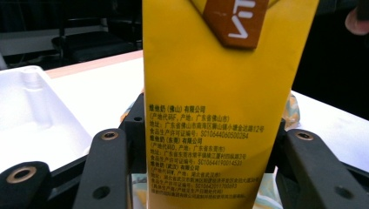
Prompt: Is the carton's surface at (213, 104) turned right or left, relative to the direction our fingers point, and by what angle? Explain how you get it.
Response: Normal (right, down, forward): [-0.01, 0.39, -0.92]
Fingers: [0.00, -0.30, 0.95]
Result: left by 1°

